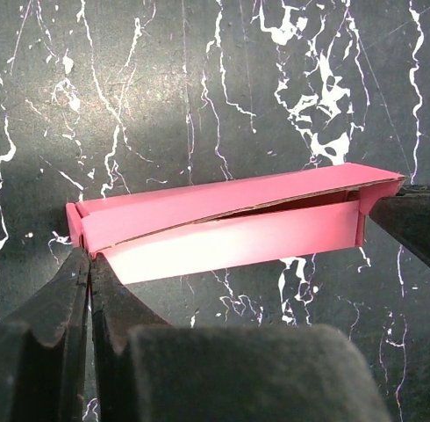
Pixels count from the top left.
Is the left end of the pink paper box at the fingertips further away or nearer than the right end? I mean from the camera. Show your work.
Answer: Ends: left (72,250); right (409,198)
Axis, right to left (right, down, forward): [-0.89, 0.13, -0.44]
Result: nearer
